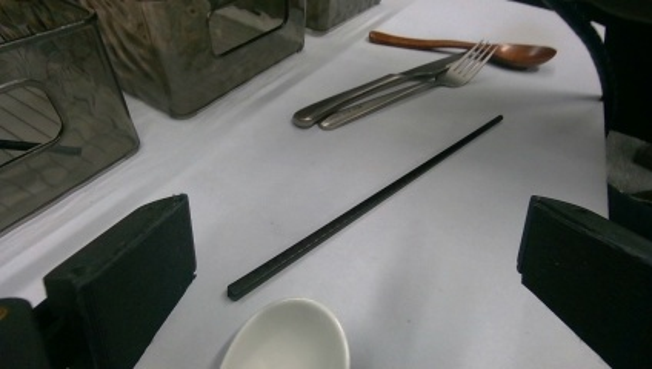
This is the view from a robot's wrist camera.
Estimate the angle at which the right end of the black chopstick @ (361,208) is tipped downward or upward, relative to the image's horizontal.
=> up by 33 degrees
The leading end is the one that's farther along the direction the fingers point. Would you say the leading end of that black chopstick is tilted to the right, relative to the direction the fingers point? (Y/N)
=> Y
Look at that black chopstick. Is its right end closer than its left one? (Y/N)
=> N
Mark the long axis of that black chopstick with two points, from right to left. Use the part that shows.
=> (502,116) and (227,296)
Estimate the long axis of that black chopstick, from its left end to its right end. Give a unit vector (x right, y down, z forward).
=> (0.75, -0.42, 0.51)
